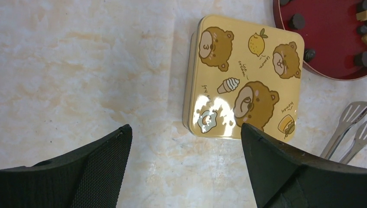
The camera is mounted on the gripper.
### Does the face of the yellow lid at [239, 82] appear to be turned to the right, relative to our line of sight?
Yes

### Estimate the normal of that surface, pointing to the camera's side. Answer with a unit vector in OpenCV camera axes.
x=0.19, y=0.03, z=-0.98

